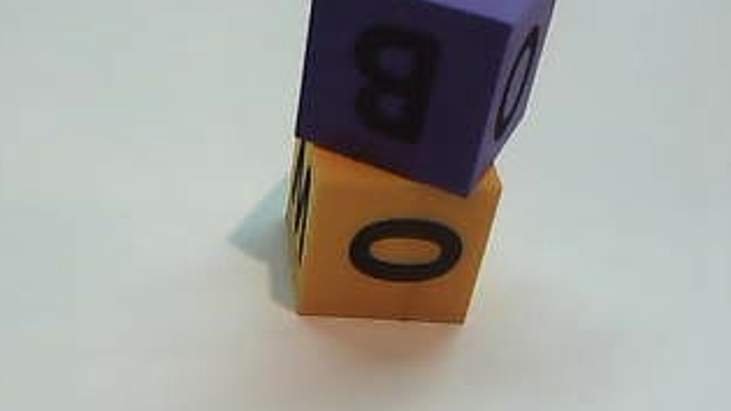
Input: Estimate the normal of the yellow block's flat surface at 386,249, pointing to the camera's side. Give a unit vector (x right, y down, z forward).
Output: x=0.07, y=0.59, z=-0.80
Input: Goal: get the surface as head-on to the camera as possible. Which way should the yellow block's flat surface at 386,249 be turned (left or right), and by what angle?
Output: Turn it left by 6 degrees
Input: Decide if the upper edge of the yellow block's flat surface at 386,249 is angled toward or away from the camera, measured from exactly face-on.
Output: Toward
